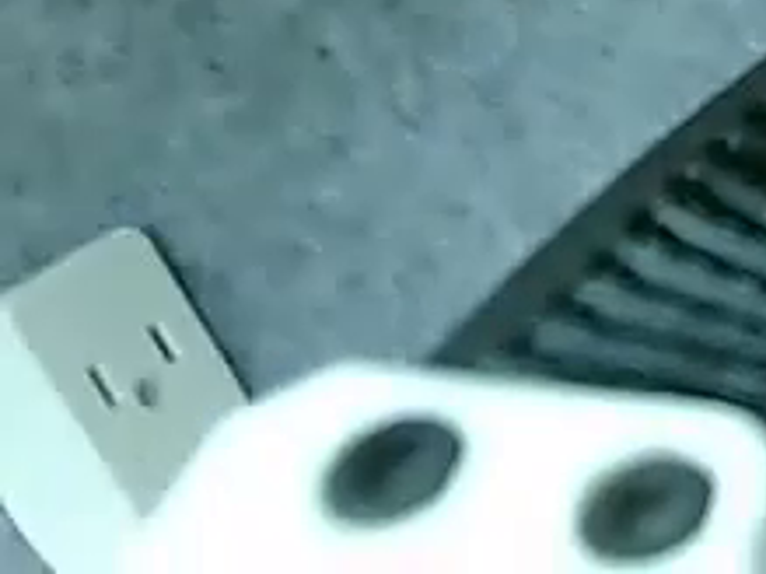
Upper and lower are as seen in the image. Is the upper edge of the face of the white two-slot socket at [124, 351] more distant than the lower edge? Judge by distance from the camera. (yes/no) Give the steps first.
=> Normal (right, down, forward): (0.62, -0.31, -0.72)
Result: yes
